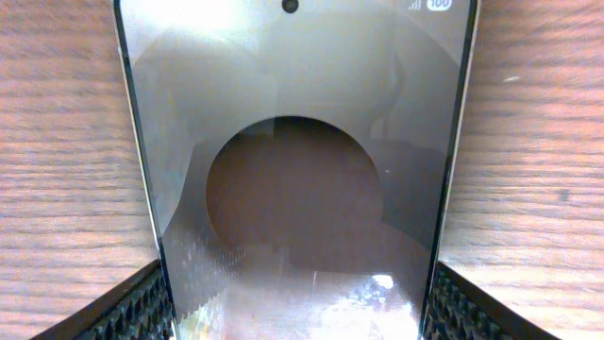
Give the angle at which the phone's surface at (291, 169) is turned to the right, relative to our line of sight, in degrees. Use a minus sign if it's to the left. -3
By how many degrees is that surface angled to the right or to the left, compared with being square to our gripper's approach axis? 1 degree to the left
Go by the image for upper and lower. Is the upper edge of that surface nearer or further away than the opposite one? nearer
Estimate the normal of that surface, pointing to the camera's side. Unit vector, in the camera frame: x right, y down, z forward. [-0.02, 0.36, -0.93]
